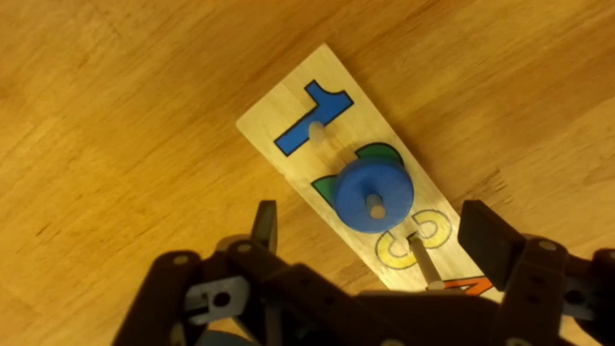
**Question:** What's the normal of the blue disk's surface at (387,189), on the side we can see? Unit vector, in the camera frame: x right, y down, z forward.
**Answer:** [-0.07, 0.35, -0.94]

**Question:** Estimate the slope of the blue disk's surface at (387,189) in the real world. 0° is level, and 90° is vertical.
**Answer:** 5 degrees.

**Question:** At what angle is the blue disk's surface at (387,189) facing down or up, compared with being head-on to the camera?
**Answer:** 23 degrees down.

